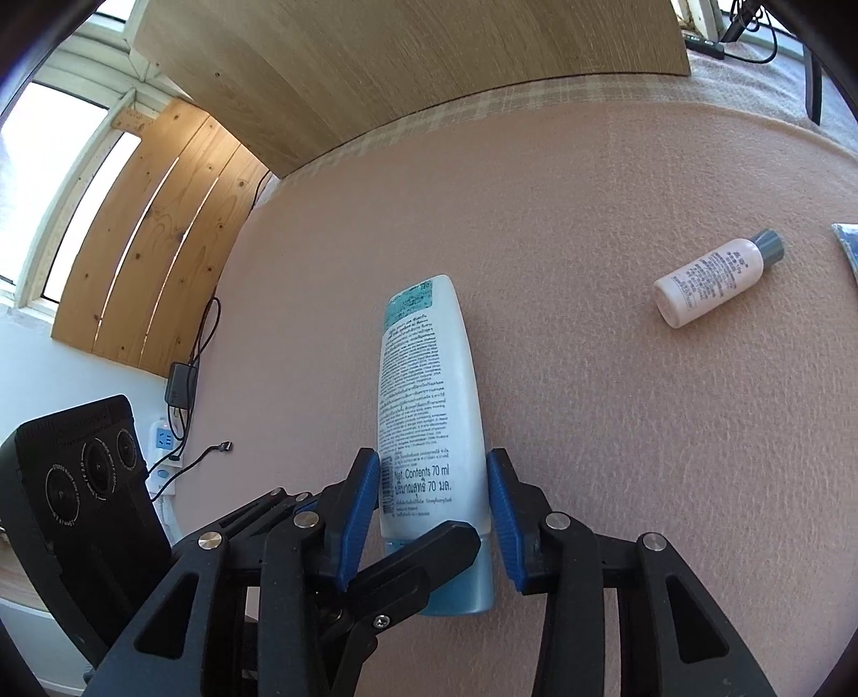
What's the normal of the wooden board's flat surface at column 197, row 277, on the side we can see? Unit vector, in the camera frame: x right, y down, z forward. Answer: x=0.70, y=0.09, z=-0.71
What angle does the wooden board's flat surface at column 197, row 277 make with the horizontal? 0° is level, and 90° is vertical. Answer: 82 degrees
